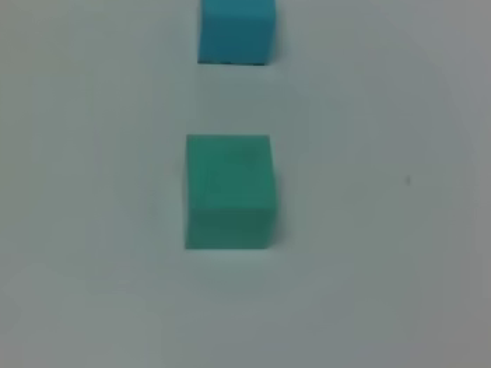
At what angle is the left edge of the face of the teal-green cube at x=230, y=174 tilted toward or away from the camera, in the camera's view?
5 degrees toward the camera

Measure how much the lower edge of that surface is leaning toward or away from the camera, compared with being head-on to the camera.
33 degrees toward the camera

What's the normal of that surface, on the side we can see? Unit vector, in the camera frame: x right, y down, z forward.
(0.09, -0.53, -0.85)

